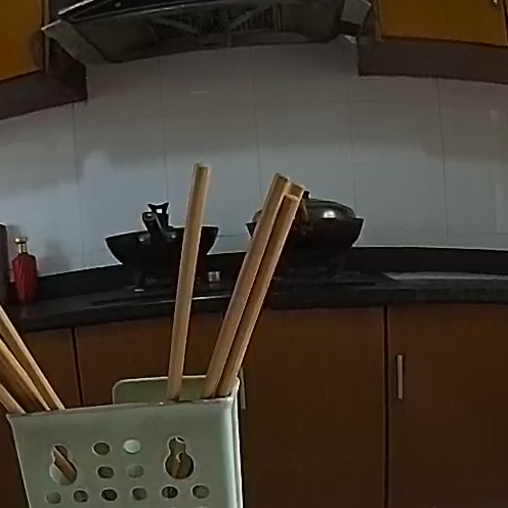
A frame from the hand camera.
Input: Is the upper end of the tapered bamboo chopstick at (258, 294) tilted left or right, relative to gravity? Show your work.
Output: Ends: upper (295, 191); lower (222, 399)
Axis, lower to upper (right, down, forward): [0.29, -0.89, -0.34]
Up: [-0.06, -1.00, 0.01]
Result: right
